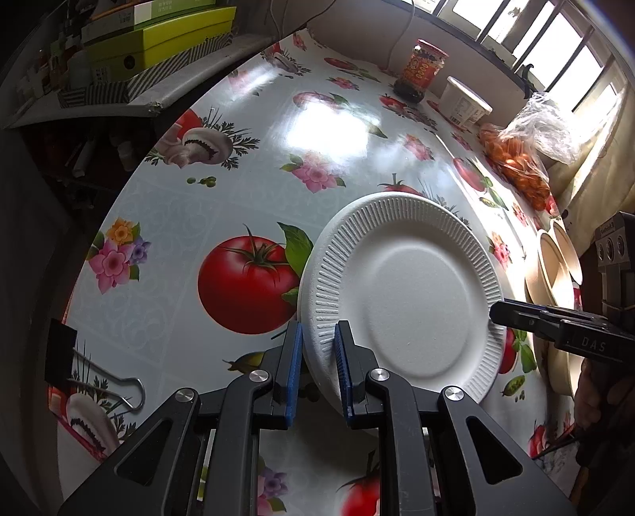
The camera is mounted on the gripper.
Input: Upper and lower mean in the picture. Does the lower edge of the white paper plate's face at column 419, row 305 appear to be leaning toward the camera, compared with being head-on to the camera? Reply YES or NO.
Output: YES
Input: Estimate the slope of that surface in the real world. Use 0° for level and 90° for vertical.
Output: 7°
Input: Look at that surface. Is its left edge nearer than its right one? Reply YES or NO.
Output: YES
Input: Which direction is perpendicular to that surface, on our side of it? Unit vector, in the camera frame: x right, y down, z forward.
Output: (0.26, -0.32, -0.91)
